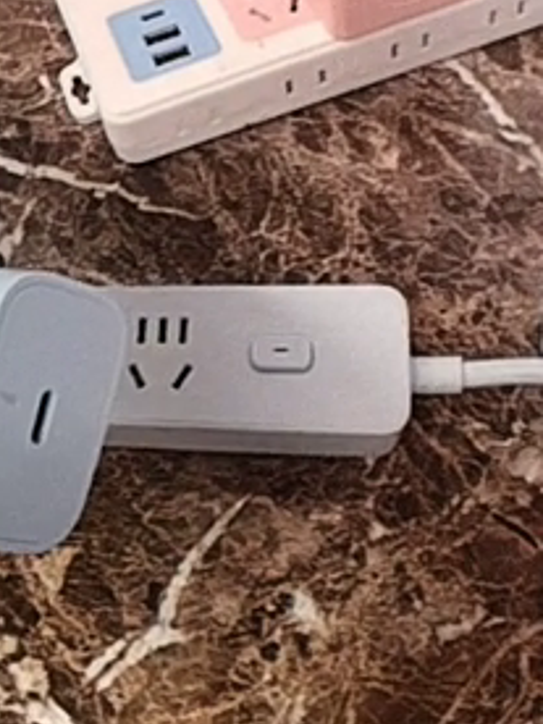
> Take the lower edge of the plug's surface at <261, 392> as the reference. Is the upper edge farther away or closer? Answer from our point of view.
farther away
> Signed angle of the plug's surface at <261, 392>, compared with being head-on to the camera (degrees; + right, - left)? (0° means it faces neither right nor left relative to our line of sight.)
-2
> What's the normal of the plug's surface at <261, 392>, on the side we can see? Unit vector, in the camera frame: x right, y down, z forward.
(-0.02, -0.39, -0.92)
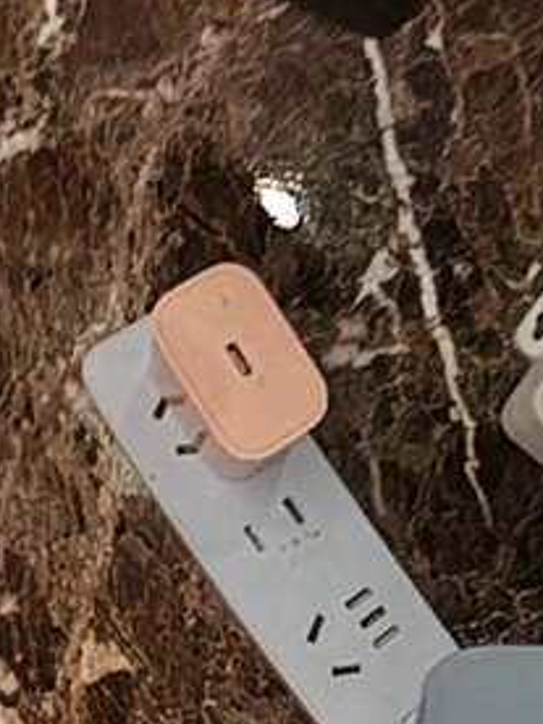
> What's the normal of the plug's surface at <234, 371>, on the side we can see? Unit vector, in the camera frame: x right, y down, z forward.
(0.15, -0.24, -0.96)
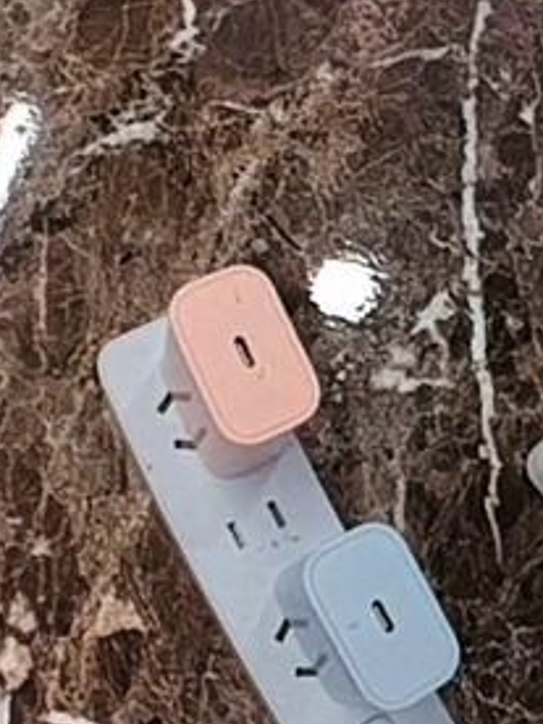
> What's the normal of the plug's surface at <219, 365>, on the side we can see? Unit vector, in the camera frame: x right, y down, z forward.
(0.18, -0.30, -0.94)
